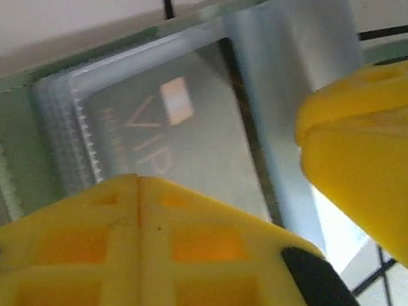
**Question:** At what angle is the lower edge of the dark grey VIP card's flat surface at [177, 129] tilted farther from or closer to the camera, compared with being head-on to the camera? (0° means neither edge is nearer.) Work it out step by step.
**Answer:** Normal (right, down, forward): (0.71, 0.05, -0.70)
Result: farther from the camera by 1 degree

